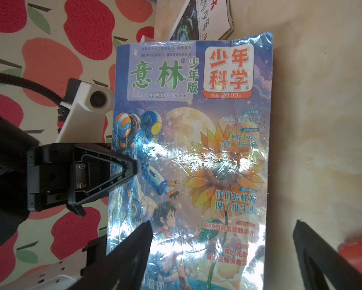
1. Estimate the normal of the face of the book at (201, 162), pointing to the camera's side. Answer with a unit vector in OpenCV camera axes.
[-0.46, -0.04, -0.89]
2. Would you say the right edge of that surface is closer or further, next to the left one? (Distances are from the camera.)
closer
